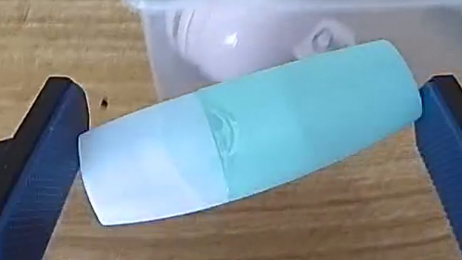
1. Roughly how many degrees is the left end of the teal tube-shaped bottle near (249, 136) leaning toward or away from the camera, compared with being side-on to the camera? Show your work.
Ends: left (85, 191); right (410, 69)
Axis, right to left (right, down, forward): x=-0.93, y=0.35, z=-0.10
Result: 8 degrees toward
